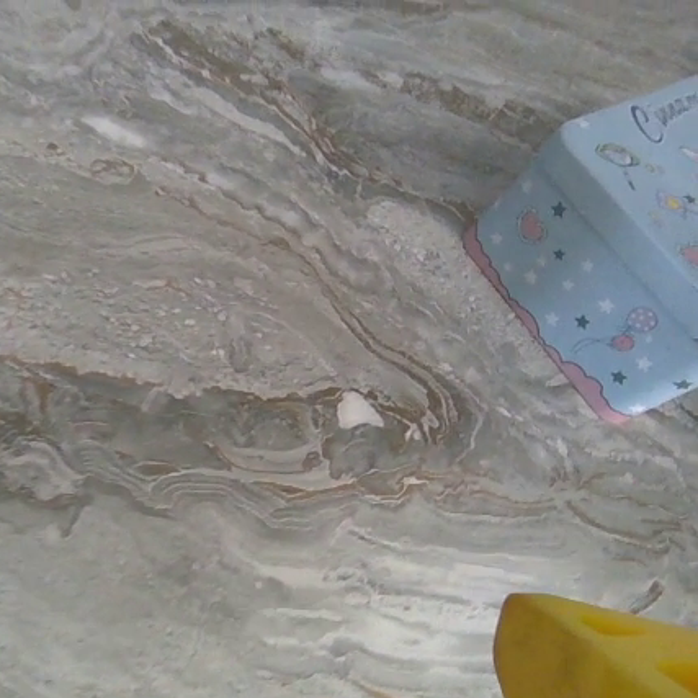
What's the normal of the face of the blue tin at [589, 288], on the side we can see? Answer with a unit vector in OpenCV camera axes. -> x=-0.72, y=0.36, z=-0.59
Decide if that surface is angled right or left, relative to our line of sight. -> left
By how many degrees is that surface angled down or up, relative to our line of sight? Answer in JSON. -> {"direction": "down", "degrees": 21}
